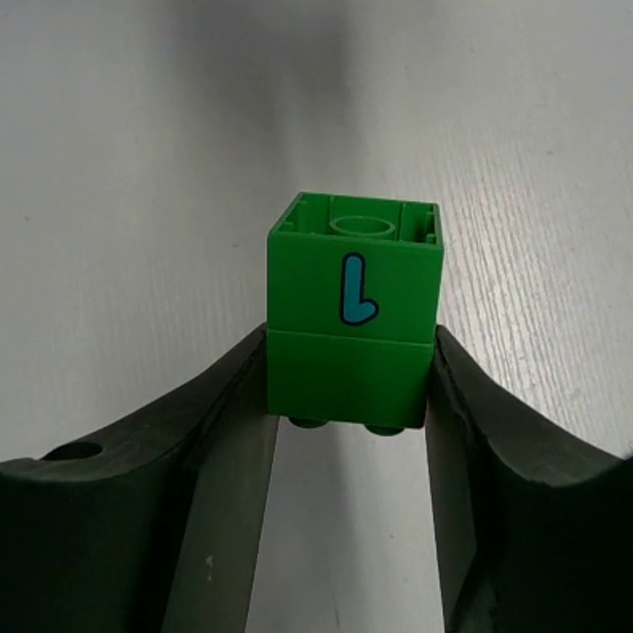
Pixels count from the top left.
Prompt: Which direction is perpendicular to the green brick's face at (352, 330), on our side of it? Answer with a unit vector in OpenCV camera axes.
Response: (-0.12, 0.42, -0.90)

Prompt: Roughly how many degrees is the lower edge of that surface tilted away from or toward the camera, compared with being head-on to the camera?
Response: away by 26 deg

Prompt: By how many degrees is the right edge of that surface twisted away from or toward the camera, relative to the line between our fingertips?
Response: toward by 2 deg

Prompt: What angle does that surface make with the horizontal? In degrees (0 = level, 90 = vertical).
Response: 31 deg

